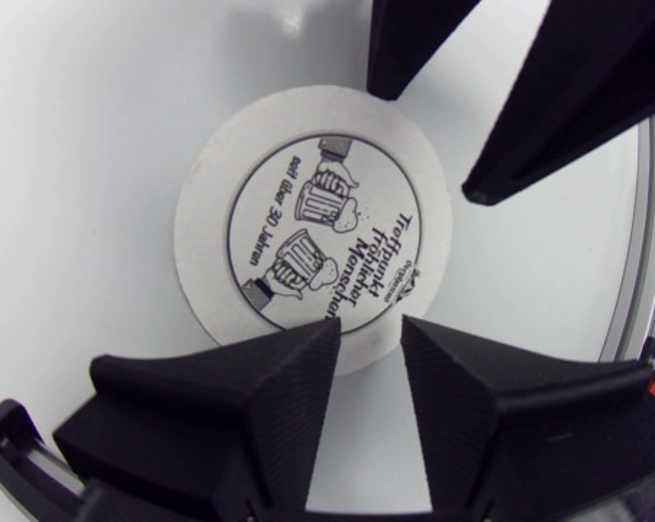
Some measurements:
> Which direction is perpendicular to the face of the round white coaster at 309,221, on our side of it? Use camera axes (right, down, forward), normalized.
x=0.31, y=0.08, z=-0.95
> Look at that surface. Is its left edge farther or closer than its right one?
closer
